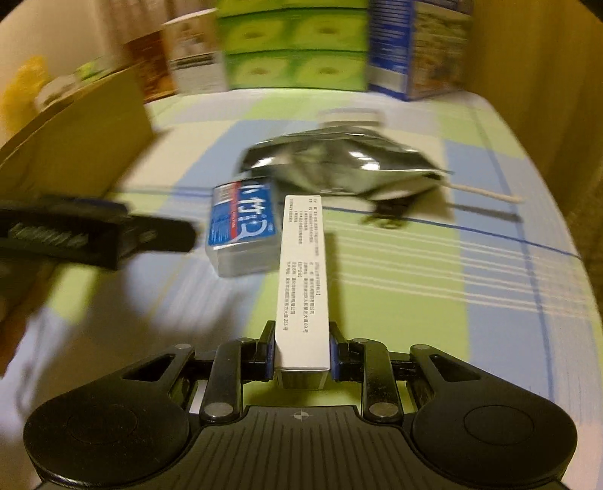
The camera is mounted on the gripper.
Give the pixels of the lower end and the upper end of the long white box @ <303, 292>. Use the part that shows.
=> <304, 389> and <302, 195>
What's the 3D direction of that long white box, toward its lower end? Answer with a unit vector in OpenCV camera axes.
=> [0.01, 0.73, -0.69]
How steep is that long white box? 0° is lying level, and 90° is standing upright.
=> 3°
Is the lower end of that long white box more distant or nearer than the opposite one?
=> nearer
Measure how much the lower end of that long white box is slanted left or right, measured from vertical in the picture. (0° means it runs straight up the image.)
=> right by 1°
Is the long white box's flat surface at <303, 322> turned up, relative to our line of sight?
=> yes
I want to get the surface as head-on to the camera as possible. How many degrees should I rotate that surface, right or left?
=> 0°
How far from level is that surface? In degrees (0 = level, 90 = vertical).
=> 6°
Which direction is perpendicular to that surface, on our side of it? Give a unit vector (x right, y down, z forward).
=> [-0.01, -0.71, -0.71]
